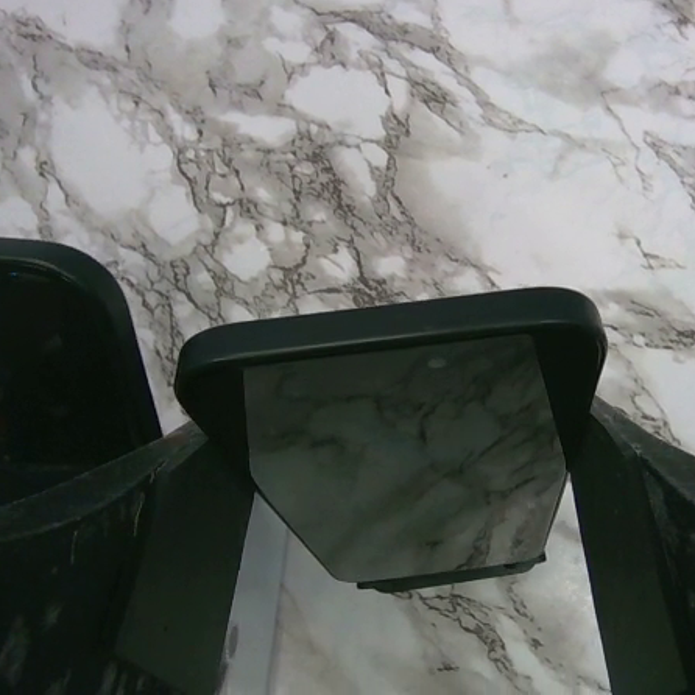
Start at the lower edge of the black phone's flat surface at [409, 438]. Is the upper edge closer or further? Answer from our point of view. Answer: closer
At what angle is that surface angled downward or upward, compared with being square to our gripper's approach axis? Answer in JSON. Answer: {"direction": "down", "degrees": 2}
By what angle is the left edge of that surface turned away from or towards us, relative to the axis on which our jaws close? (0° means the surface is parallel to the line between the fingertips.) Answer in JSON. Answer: {"direction": "towards", "degrees": 6}
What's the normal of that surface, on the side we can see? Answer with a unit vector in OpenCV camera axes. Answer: [0.02, 0.81, -0.59]
